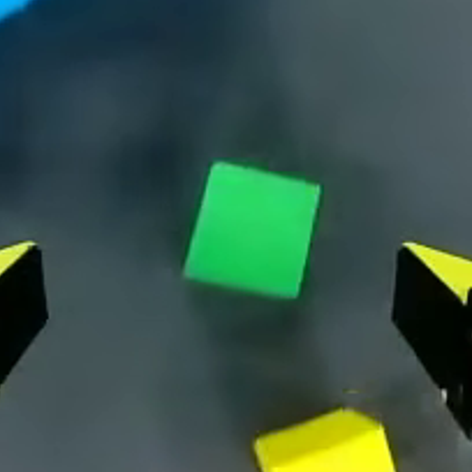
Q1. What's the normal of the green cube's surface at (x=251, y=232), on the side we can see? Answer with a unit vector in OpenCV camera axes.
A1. [0.07, -0.11, -0.99]

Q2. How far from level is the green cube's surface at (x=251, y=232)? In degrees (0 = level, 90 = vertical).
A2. 2°

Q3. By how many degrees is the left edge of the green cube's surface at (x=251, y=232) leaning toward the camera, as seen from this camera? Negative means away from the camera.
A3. 6

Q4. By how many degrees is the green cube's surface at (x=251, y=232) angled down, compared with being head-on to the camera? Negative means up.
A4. -7

